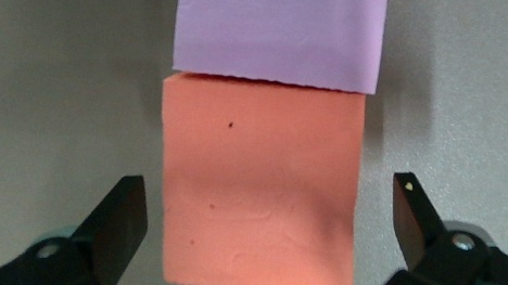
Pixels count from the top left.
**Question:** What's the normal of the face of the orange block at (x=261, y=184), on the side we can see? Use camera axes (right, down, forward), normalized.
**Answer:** [-0.19, 0.28, -0.94]

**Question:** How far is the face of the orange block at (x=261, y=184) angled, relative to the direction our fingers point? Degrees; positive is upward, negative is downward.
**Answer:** 6

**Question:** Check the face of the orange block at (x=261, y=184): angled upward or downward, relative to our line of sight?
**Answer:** Downward

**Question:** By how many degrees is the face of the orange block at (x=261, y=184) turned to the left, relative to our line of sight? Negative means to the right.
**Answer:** 11

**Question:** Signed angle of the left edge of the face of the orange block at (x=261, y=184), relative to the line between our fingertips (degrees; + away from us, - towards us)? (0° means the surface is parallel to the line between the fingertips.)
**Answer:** 6

